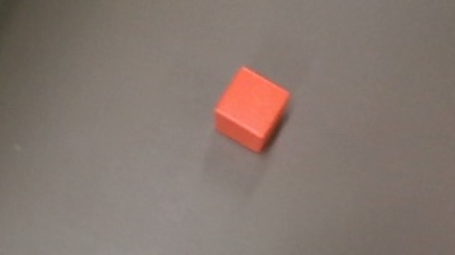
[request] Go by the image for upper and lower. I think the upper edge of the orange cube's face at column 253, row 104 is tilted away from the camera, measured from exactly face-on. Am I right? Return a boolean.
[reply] true
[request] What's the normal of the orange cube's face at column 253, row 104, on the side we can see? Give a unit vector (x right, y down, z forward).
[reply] [0.05, -0.32, -0.95]
